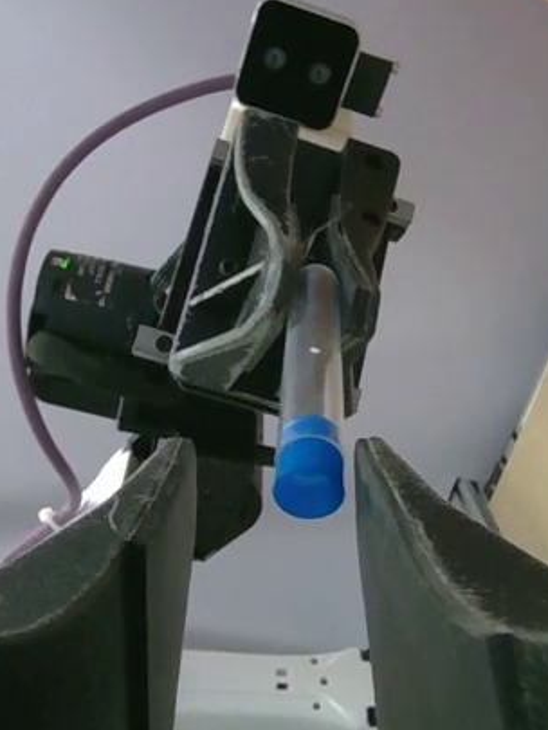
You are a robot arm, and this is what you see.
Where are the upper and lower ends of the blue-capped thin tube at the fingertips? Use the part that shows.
x=317, y=265 and x=306, y=517

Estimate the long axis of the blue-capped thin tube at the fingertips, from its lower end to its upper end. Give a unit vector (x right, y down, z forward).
(0.07, -0.55, 0.83)

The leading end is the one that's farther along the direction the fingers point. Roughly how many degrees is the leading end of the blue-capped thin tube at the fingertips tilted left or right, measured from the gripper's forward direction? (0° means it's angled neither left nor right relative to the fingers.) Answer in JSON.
{"direction": "right", "degrees": 3}

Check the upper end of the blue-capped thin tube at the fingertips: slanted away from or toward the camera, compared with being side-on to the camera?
away

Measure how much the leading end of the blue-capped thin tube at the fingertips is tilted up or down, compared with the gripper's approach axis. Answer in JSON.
{"direction": "down", "degrees": 17}

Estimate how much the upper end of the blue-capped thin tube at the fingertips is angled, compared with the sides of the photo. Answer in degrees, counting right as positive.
3

